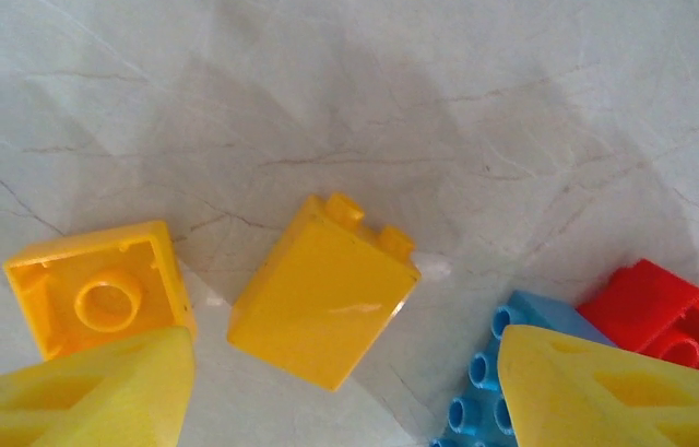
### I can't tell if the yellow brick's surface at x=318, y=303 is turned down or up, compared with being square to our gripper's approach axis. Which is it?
up

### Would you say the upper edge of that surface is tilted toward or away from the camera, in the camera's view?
toward the camera

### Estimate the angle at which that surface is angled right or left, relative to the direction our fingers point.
6° right

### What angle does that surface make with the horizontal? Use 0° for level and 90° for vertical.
2°

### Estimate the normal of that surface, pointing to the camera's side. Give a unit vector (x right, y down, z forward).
x=0.11, y=0.36, z=-0.93

